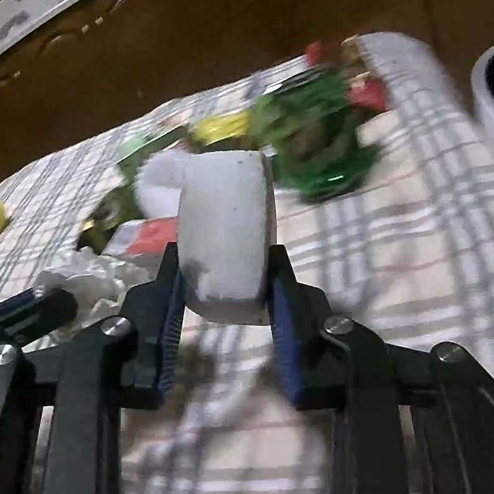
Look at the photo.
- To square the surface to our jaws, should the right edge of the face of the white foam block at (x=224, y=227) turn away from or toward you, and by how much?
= turn it 4 deg away from me
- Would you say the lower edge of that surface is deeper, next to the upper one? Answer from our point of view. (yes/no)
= no
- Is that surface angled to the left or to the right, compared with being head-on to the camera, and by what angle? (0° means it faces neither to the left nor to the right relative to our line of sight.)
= 4 deg left
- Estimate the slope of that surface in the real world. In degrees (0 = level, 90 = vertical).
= 42 deg
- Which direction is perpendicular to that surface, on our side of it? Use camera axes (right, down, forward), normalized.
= x=-0.01, y=-0.17, z=-0.98
